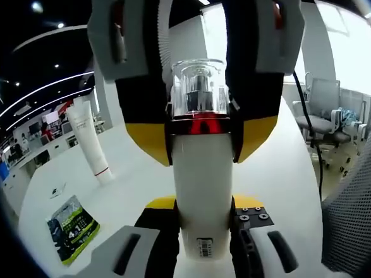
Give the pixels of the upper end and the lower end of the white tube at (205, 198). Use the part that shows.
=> (203, 134) and (206, 260)
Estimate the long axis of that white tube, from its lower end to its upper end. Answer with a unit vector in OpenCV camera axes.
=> [-0.03, -1.00, -0.07]
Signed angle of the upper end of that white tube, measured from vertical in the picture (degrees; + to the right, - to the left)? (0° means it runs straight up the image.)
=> -1
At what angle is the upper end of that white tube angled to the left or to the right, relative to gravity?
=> 9° right.
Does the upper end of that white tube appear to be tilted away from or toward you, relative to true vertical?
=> Away.
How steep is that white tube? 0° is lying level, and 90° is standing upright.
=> 71°.
